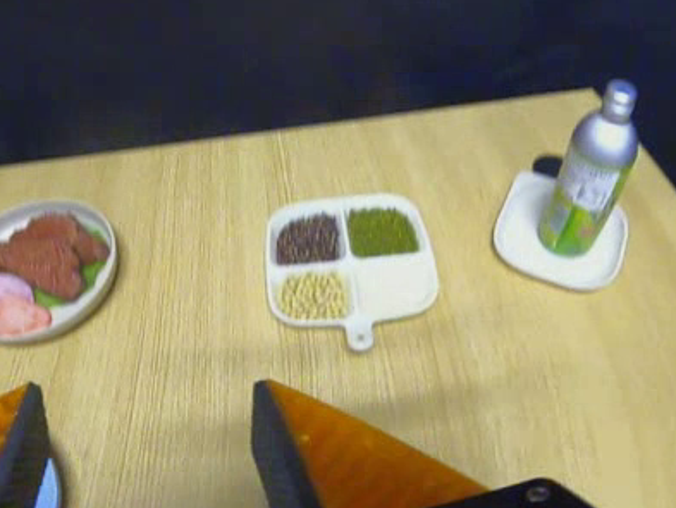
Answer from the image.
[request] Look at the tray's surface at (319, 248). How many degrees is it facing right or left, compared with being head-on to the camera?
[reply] 2 deg left
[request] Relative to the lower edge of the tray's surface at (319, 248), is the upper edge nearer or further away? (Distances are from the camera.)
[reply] further away
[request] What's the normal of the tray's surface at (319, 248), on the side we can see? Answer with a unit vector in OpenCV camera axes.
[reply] [0.00, -0.60, -0.80]
